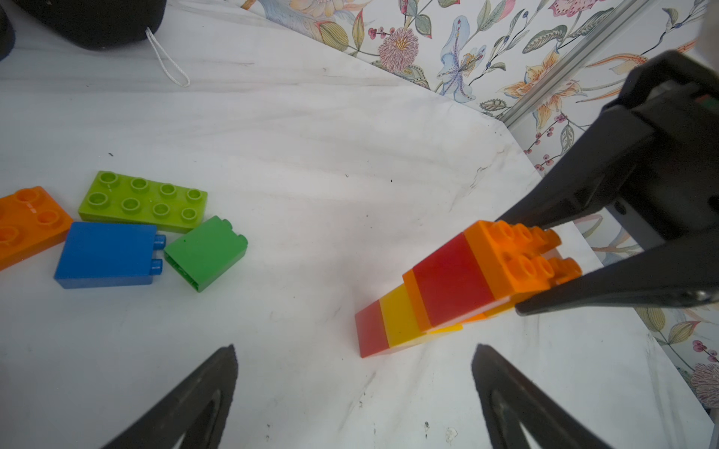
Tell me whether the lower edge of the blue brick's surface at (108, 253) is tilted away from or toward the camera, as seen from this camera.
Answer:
toward
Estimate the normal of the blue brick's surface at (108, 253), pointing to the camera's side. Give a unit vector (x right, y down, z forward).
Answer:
x=0.50, y=-0.47, z=-0.72
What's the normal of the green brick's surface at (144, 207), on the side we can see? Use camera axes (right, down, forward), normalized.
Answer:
x=0.48, y=-0.52, z=-0.71
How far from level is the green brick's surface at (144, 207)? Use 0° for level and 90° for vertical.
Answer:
1 degree
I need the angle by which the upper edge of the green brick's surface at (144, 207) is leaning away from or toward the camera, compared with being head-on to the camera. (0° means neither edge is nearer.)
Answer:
away by 34 degrees
